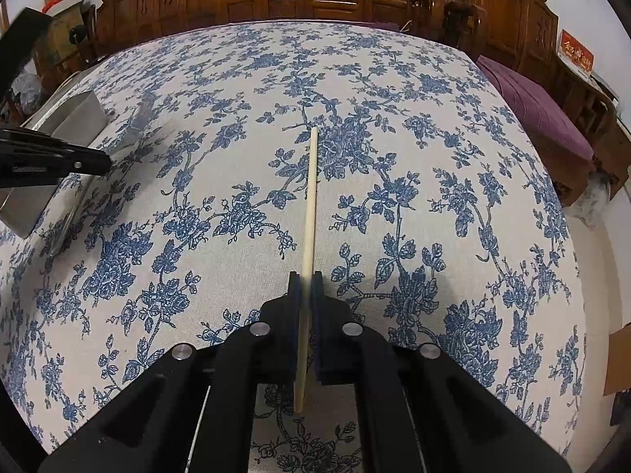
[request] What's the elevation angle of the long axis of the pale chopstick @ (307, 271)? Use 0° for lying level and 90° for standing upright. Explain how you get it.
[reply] Ends: upper (314, 127); lower (299, 413)
Axis, lower to upper (right, down, forward): x=0.03, y=-0.90, z=0.43
Up: x=0.01, y=-0.48, z=-0.88
Result: 3°
